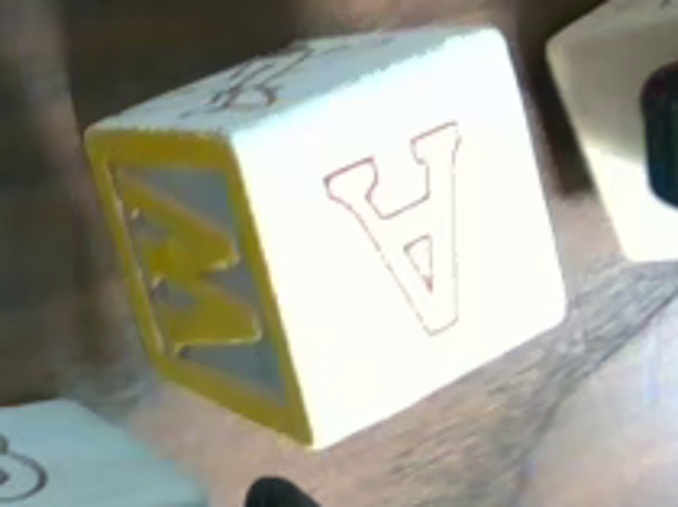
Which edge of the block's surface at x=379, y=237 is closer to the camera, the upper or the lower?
The upper edge.

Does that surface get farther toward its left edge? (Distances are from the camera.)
No.

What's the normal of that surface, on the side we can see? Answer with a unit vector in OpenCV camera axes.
x=0.59, y=0.13, z=-0.80

